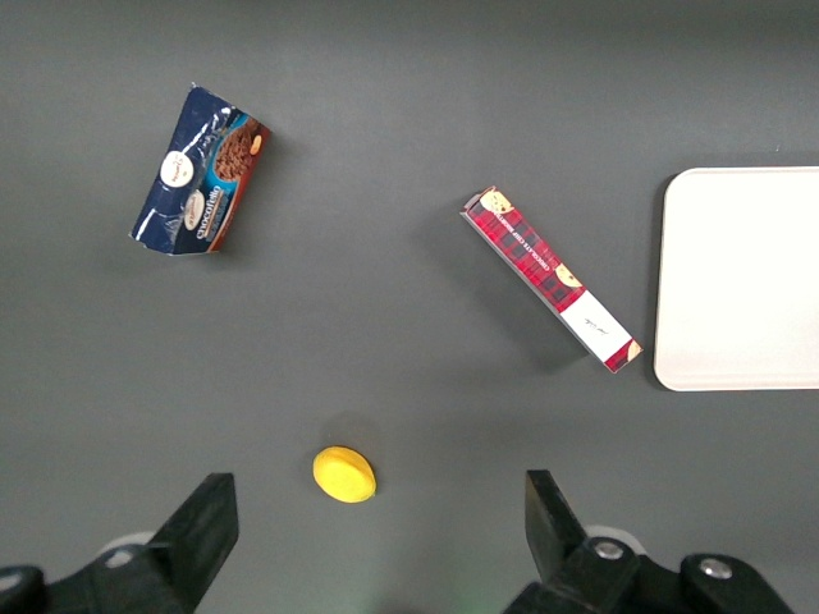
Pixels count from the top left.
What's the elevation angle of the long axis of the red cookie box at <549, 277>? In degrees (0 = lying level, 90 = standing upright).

0 degrees

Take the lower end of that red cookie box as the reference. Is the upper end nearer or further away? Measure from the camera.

Nearer

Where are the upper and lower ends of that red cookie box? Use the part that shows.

<474, 195> and <627, 364>

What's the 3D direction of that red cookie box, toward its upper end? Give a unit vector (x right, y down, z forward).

x=-0.69, y=-0.71, z=-0.12

